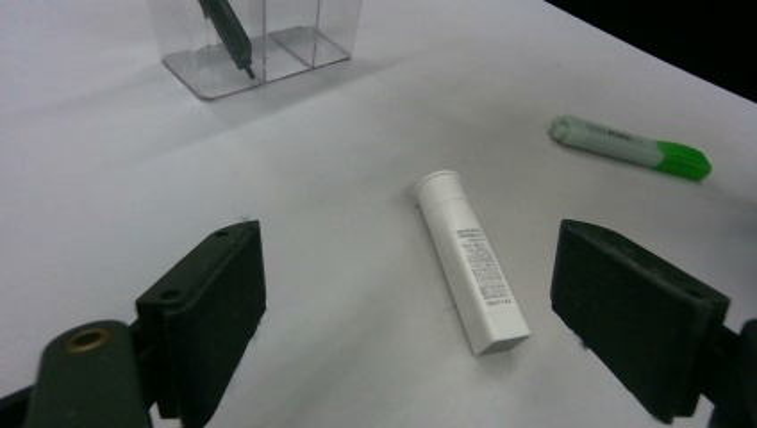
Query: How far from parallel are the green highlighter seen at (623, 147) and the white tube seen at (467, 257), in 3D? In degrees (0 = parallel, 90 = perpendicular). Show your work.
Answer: Ends: left (550, 127); right (711, 170)
Axis, right to left (right, down, forward): (-0.97, -0.23, -0.06)
Other ends: upper (433, 172); lower (504, 350)
Other axis, lower to upper: (-0.23, -0.81, 0.54)
Result: 68°.
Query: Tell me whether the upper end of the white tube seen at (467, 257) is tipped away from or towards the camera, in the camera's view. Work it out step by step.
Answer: Ends: upper (433, 172); lower (504, 350)
Axis, lower to upper (right, down, forward): (-0.23, -0.81, 0.54)
Result: Away.
